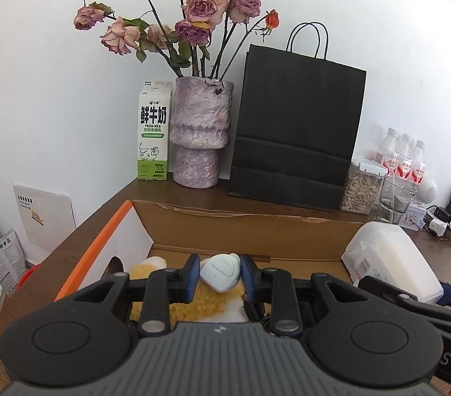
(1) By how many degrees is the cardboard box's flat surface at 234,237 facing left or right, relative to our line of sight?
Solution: 3° right
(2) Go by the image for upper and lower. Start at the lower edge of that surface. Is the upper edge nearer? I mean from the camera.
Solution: yes
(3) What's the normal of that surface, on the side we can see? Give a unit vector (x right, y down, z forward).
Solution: (0.01, 0.43, -0.90)
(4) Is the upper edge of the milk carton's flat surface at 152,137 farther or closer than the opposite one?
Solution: closer
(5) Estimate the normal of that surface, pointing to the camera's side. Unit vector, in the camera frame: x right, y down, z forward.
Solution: (0.15, 0.41, -0.90)
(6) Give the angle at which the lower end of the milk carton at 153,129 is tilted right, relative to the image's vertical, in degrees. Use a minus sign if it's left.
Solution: -3
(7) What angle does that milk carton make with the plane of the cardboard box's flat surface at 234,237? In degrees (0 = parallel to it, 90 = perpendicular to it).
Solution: 2°
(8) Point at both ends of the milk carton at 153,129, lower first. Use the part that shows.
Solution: 151,179 and 156,81
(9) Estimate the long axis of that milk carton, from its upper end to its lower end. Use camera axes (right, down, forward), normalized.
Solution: (-0.12, 0.91, 0.39)
